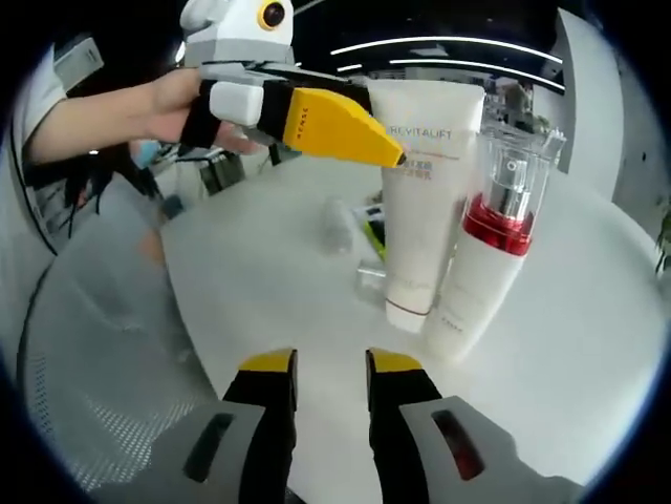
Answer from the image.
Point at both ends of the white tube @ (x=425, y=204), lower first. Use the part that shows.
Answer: (x=396, y=328) and (x=435, y=79)
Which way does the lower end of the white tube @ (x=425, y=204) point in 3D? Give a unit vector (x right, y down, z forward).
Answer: [0.04, 0.80, 0.60]
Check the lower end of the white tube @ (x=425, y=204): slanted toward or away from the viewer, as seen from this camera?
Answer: Away from the viewer
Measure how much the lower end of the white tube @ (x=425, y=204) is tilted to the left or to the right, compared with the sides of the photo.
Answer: To the left by 9°
